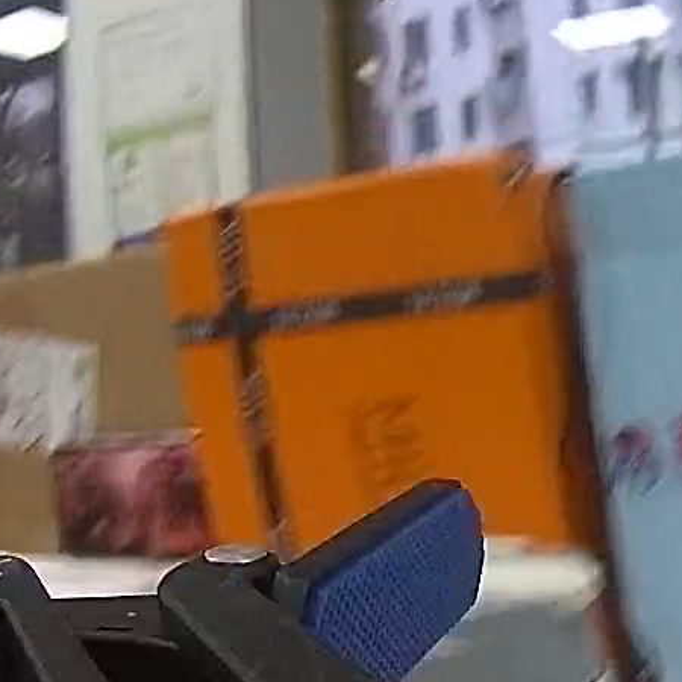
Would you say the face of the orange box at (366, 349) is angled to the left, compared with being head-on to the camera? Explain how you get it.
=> Normal (right, down, forward): x=-0.46, y=0.12, z=-0.88
Result: yes
